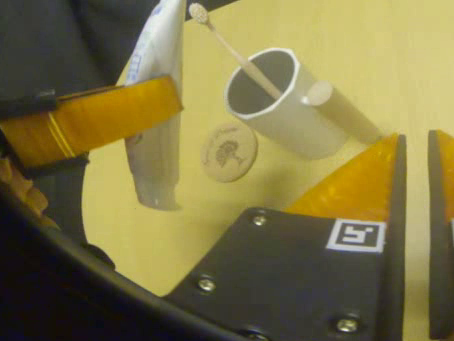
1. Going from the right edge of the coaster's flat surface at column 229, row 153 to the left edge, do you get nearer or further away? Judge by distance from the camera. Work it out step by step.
Normal (right, down, forward): (-0.70, -0.31, -0.65)
Result: further away
